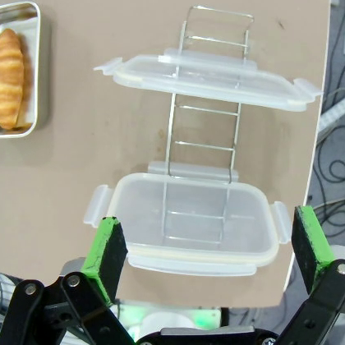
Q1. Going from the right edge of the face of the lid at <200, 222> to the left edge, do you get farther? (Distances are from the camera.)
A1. no

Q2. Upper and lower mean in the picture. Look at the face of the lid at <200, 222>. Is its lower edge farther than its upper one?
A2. no

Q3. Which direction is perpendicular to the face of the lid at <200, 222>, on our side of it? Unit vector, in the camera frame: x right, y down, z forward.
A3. x=0.10, y=-0.85, z=-0.52

